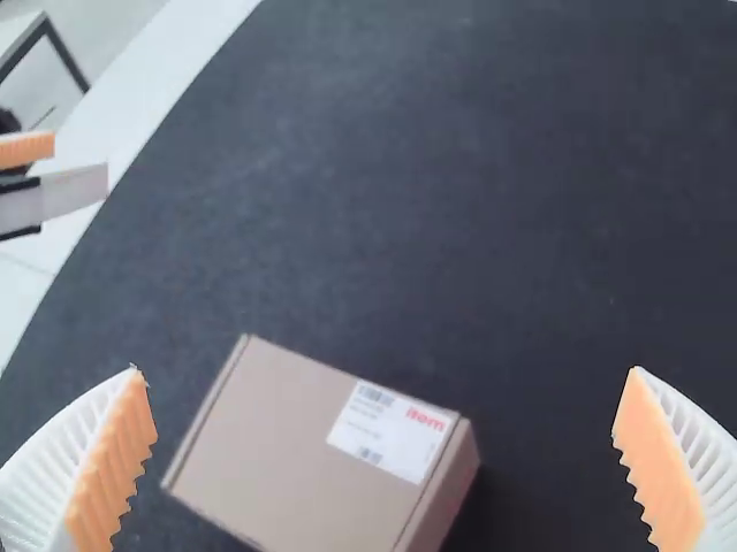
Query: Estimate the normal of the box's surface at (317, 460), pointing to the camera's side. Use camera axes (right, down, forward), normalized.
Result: [-0.25, -0.53, -0.81]
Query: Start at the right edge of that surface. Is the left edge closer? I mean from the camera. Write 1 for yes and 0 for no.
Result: 0
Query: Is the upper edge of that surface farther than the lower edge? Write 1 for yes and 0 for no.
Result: 1
